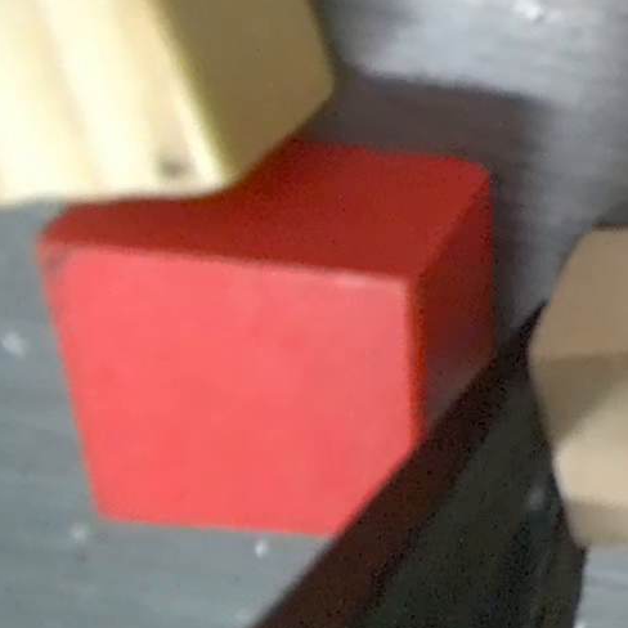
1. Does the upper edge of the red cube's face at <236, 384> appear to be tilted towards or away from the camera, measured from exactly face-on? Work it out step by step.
Normal (right, down, forward): [-0.45, 0.66, -0.60]
Result: Towards
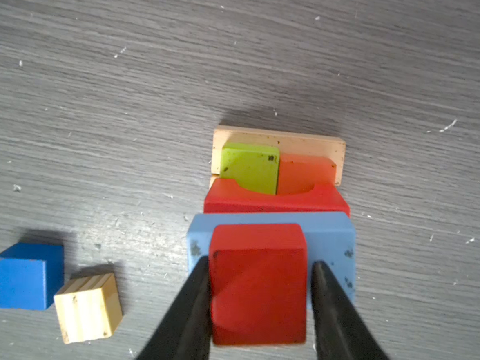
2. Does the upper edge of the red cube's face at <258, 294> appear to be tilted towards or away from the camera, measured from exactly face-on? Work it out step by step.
Normal (right, down, forward): [-0.08, 0.28, -0.96]
Result: Towards
